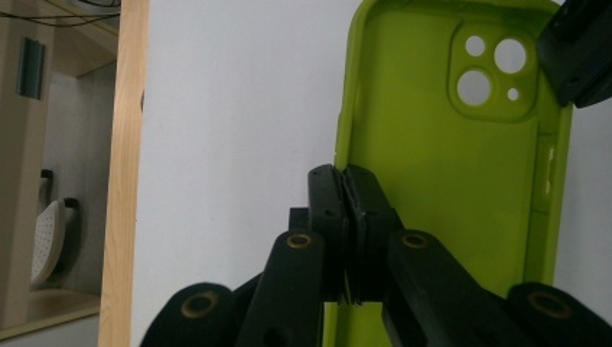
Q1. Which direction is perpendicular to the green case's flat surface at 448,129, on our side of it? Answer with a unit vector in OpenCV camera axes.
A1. x=0.00, y=0.03, z=-1.00

